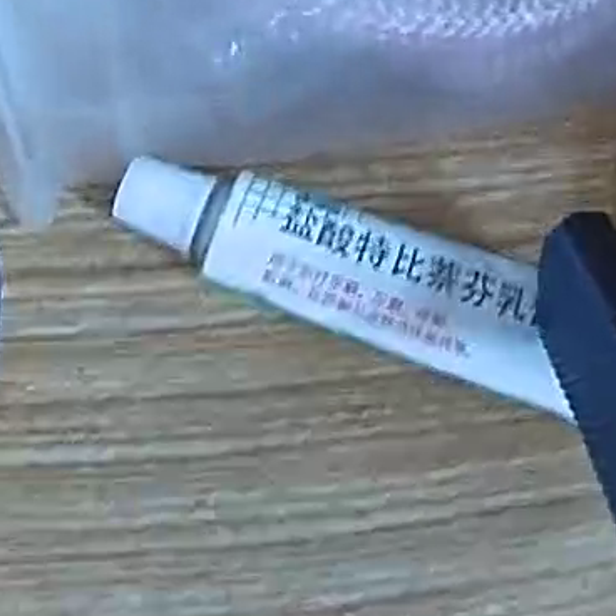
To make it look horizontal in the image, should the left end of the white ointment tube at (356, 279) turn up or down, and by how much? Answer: turn it down by 22°
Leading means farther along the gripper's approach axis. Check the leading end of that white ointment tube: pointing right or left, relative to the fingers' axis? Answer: left
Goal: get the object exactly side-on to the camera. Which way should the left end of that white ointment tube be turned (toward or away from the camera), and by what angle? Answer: turn it away from the camera by 2°
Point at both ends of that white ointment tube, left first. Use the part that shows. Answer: (122, 178) and (593, 369)
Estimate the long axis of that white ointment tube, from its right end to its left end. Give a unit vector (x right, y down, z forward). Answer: [-0.92, -0.39, -0.01]
